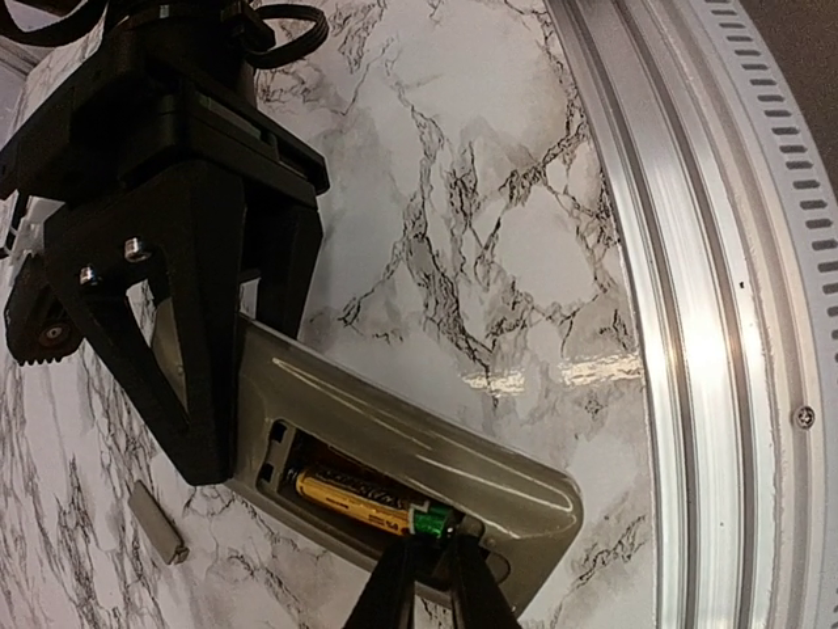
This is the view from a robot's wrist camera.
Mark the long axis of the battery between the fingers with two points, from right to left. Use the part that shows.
<453, 528> and <293, 475>
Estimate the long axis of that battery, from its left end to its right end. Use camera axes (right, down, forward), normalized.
x=0.93, y=0.16, z=-0.33
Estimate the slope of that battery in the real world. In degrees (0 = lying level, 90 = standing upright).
2°.
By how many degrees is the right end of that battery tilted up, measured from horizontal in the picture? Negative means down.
-18
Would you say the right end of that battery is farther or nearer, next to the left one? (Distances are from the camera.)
Nearer.
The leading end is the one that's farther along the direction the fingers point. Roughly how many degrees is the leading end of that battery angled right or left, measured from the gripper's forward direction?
Left by 70°.
